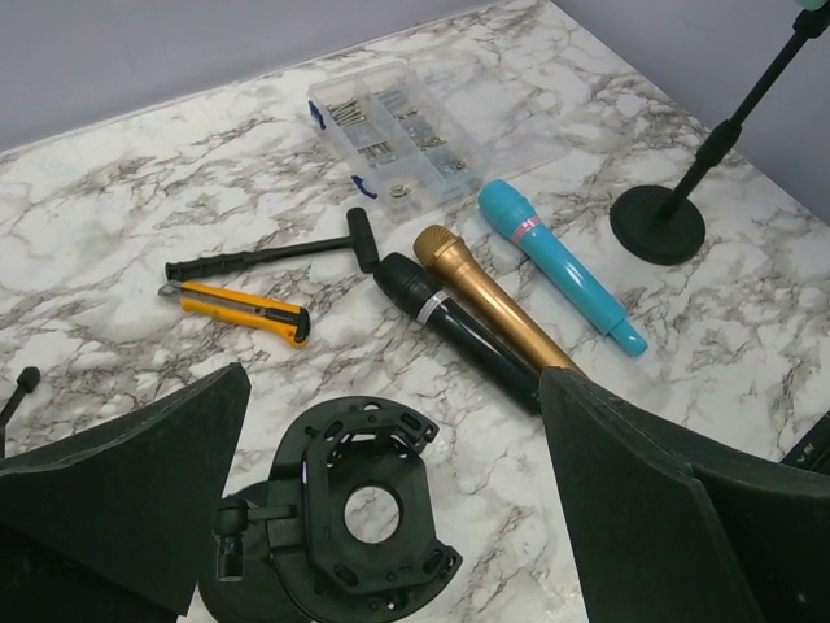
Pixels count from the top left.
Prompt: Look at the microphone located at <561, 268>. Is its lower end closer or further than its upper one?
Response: Closer.

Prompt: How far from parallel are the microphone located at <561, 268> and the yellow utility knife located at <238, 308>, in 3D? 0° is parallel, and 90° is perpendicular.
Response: 38°.

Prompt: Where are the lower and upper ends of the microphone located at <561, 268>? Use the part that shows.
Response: <641, 353> and <485, 186>

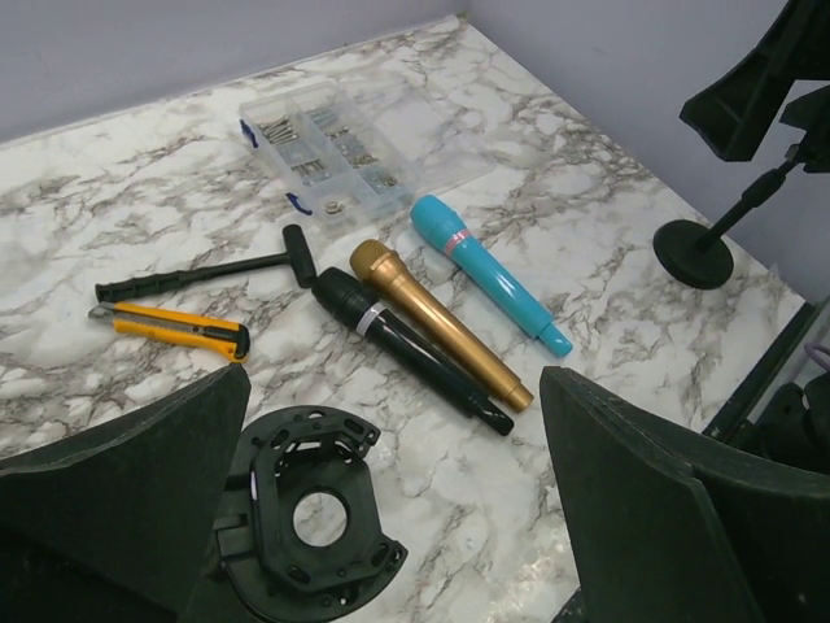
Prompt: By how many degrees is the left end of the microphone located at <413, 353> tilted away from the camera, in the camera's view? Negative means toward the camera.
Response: 4

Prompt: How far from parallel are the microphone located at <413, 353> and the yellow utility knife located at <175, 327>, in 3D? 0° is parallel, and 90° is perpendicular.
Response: 28°.

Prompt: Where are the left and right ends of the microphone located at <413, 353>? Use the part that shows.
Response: <319, 276> and <510, 431>

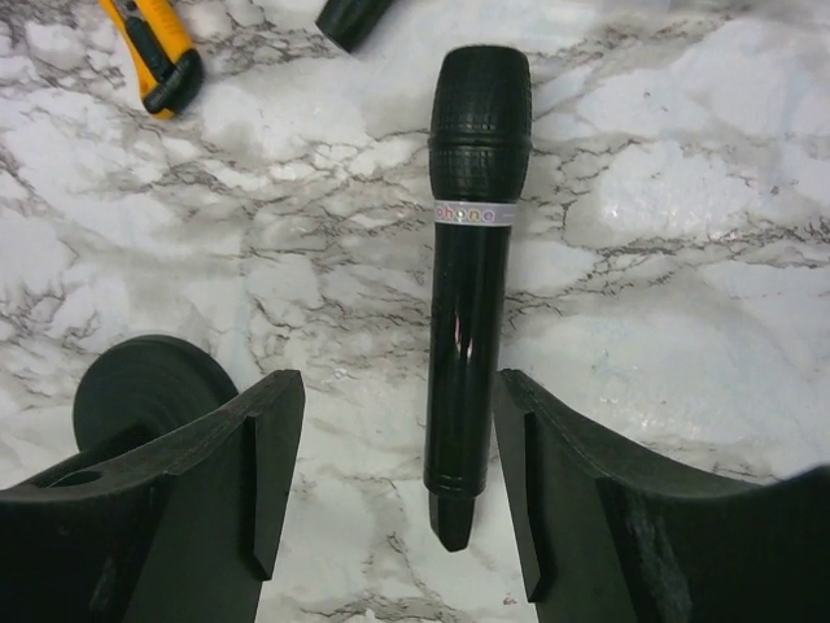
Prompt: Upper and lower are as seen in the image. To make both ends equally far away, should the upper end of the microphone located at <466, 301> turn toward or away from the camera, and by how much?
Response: Turn it away from the camera by 16°.

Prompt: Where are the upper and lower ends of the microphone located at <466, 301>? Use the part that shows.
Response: <483, 45> and <448, 550>

